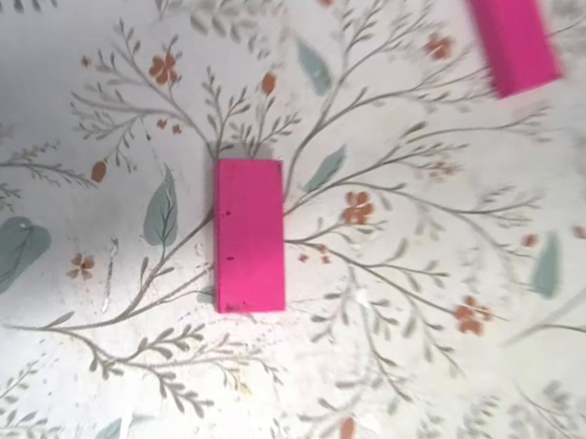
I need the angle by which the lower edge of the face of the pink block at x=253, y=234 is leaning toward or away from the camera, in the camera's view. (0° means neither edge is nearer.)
4° toward
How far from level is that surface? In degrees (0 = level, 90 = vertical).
5°
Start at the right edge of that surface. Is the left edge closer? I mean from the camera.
yes
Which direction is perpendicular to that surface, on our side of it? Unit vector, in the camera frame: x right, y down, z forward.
x=0.38, y=-0.09, z=-0.92
